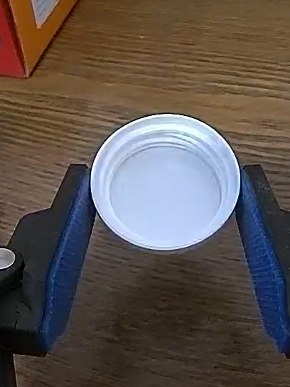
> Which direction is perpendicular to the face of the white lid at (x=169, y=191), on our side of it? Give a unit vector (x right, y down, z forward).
[-0.04, -0.45, -0.89]
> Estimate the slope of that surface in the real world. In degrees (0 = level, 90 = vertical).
6°
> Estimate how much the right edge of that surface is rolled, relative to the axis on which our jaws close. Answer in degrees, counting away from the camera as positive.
-1
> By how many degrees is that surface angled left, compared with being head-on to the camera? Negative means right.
0
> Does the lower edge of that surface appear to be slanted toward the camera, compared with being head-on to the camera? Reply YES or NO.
YES
